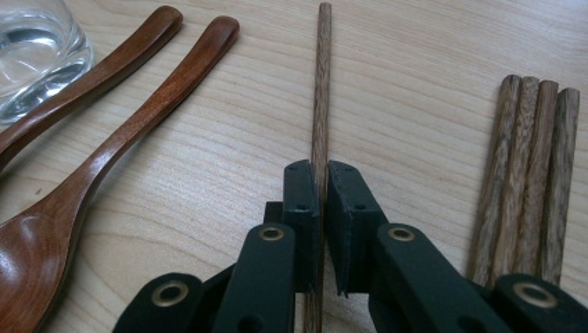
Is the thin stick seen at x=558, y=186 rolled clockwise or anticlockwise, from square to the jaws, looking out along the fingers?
Clockwise.
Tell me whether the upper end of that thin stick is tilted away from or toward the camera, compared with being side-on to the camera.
Away.
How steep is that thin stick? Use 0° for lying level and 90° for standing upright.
1 degree.
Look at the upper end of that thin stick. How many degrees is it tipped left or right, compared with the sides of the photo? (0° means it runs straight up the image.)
Right by 6 degrees.
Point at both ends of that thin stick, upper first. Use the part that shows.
x=569, y=89 and x=548, y=281
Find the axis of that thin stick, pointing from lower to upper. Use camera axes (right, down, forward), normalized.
[0.44, -0.81, 0.39]
